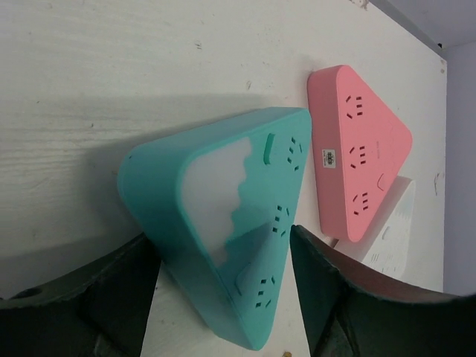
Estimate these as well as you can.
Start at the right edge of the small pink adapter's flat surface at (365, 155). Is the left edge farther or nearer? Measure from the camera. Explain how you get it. Normal (right, down, forward): [0.55, 0.08, -0.83]
Result: Nearer.
